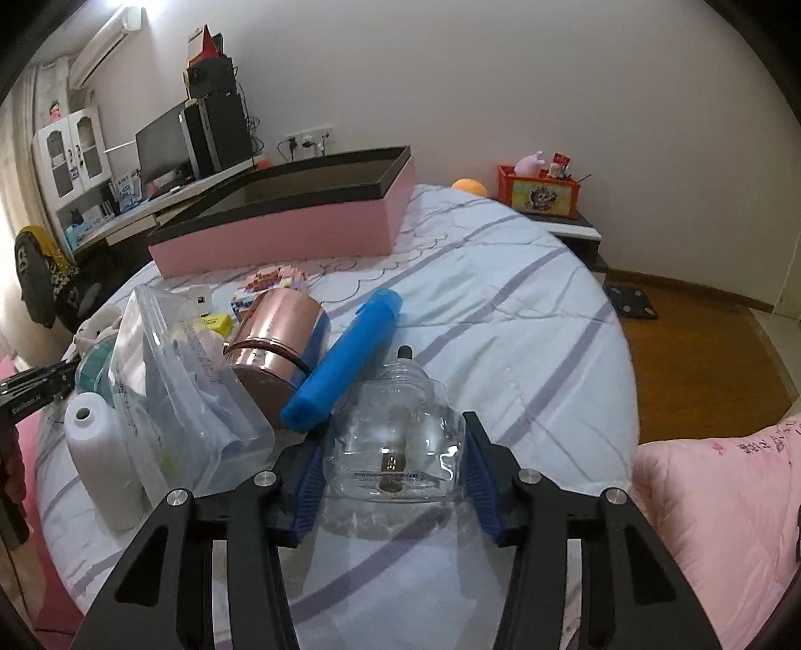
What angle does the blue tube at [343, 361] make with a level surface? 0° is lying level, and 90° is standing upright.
9 deg.
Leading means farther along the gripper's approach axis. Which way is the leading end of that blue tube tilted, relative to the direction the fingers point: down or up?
Up.
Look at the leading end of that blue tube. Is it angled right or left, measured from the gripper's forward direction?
Right.
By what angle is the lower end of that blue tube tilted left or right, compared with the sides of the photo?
Left by 39 deg.
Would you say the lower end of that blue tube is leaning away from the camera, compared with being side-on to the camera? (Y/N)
N
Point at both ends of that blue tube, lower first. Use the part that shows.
[290, 429] and [398, 294]
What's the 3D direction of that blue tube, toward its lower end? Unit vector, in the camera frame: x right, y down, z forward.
[-0.34, 0.50, -0.79]
